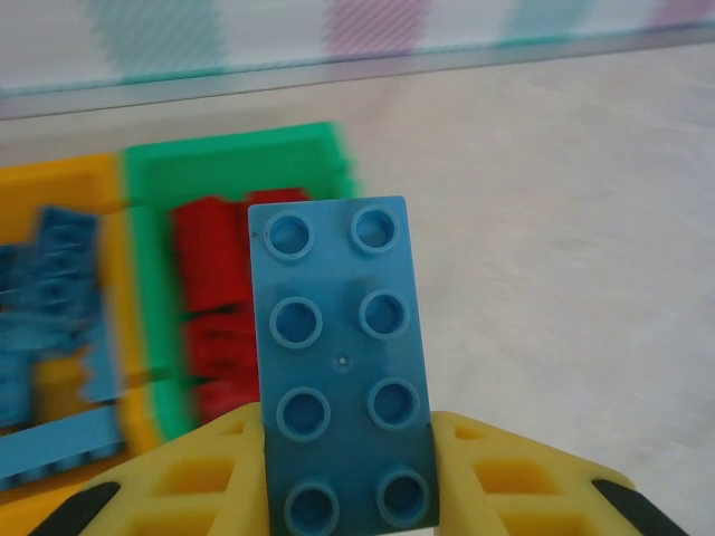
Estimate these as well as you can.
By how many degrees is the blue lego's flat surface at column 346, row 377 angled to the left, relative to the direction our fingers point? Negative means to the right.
-6
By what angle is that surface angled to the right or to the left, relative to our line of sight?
4 deg to the right
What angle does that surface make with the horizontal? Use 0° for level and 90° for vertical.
13 deg
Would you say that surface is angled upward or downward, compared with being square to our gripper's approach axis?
upward
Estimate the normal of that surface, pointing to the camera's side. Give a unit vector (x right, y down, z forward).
x=0.09, y=-0.17, z=-0.98
